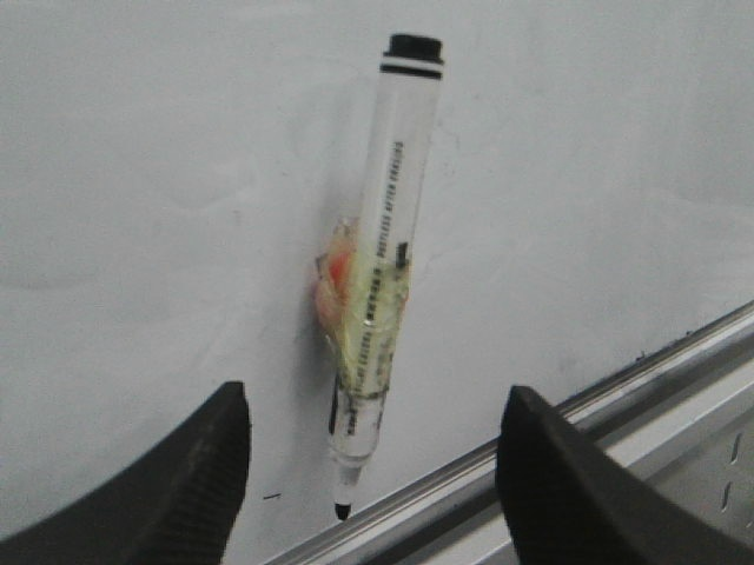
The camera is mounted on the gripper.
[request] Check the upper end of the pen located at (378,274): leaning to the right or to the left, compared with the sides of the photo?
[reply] To the right.
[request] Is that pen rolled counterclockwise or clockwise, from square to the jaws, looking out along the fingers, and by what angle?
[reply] 7 deg clockwise.
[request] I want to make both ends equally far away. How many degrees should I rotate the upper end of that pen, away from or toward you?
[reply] Turn it 18 deg away from me.
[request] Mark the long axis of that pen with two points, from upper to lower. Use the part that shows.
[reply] (418,36) and (337,519)
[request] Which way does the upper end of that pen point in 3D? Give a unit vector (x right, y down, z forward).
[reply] x=0.16, y=-0.95, z=-0.28
